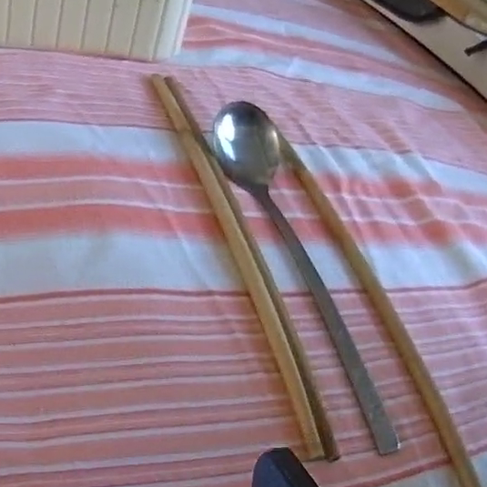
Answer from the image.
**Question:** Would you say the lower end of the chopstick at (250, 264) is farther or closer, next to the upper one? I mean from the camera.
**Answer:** Closer.

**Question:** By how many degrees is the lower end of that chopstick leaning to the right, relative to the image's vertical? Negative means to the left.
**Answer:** 24

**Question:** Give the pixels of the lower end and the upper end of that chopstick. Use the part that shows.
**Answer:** (326, 462) and (156, 73)

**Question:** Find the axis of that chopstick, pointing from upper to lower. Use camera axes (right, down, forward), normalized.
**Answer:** (0.32, 0.71, -0.63)

